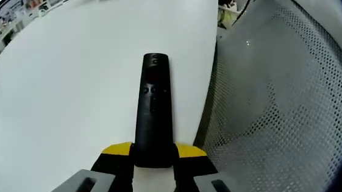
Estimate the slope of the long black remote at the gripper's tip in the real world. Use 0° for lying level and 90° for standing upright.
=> 4 degrees
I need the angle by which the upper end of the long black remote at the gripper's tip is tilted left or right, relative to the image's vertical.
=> 3 degrees right
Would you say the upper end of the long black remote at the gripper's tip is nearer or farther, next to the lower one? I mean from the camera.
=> farther
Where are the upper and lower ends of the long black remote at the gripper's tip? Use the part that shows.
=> column 156, row 53 and column 151, row 167
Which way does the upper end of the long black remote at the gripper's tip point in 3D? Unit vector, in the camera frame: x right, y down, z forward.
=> x=-0.02, y=-0.89, z=0.45
